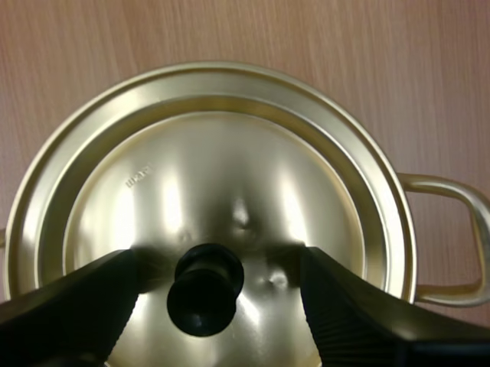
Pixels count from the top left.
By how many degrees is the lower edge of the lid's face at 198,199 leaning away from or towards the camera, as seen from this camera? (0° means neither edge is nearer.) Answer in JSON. {"direction": "away", "degrees": 5}
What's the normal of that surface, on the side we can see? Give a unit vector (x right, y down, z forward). (0.00, 0.04, -1.00)
